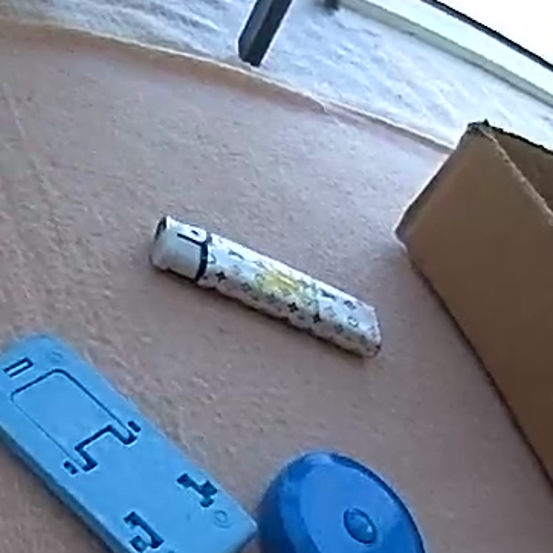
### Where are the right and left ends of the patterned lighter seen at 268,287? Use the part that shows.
382,342 and 152,236

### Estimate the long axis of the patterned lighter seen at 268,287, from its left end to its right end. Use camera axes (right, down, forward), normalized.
(0.86, 0.38, 0.33)

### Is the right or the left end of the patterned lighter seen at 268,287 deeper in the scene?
The right end.

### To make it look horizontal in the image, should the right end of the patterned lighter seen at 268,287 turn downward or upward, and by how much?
Turn it 25° upward.

